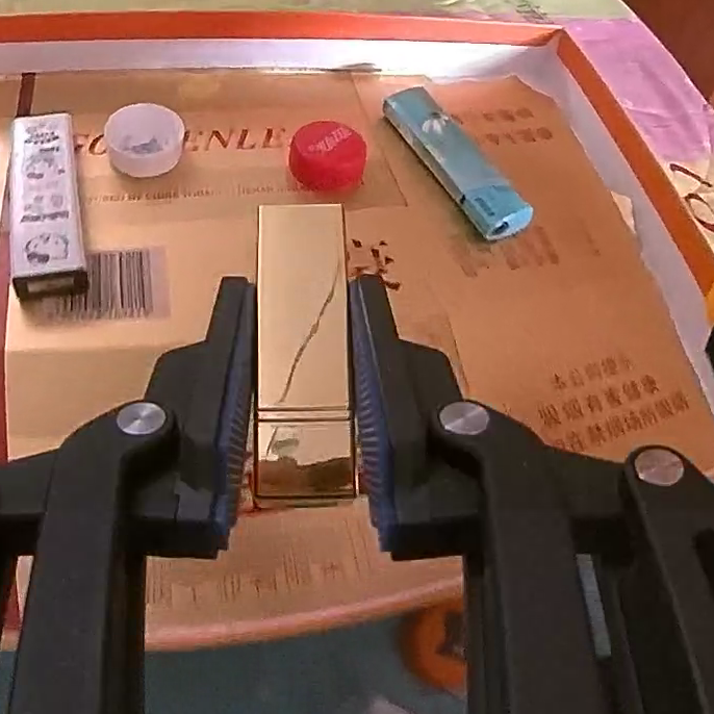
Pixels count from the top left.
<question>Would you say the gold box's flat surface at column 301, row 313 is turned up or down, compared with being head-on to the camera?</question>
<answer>up</answer>
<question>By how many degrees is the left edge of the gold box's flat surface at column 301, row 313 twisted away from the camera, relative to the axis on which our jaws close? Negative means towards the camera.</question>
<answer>0</answer>
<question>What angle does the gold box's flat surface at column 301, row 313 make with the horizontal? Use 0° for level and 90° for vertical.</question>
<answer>9°</answer>
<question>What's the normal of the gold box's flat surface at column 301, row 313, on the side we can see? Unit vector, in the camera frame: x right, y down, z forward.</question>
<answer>(0.09, -0.38, -0.92)</answer>
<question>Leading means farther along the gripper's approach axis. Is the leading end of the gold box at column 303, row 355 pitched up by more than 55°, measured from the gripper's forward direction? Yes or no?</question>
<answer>no</answer>
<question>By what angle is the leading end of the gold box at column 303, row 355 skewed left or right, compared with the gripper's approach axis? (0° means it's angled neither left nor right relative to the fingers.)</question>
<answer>1° right</answer>
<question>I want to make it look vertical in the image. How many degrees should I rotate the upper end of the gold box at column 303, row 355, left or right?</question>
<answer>turn it 1° left</answer>
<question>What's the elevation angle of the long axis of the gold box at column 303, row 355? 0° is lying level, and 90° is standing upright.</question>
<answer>5°</answer>
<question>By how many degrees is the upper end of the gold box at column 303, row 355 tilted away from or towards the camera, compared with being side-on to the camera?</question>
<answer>22° away</answer>
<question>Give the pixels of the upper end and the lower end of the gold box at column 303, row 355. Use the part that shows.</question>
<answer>column 305, row 204 and column 300, row 505</answer>
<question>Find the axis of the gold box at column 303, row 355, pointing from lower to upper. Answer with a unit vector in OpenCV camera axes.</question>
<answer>(-0.03, -0.94, 0.35)</answer>
